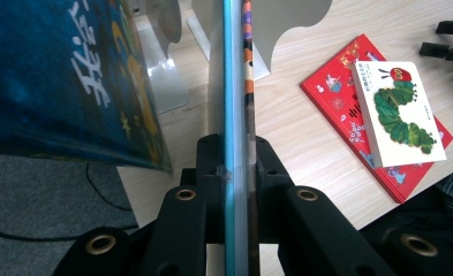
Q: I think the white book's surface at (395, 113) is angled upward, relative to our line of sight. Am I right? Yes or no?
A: yes
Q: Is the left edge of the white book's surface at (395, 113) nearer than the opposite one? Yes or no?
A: yes
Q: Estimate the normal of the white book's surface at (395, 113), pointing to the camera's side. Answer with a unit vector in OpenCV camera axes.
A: (0.26, -0.25, -0.93)
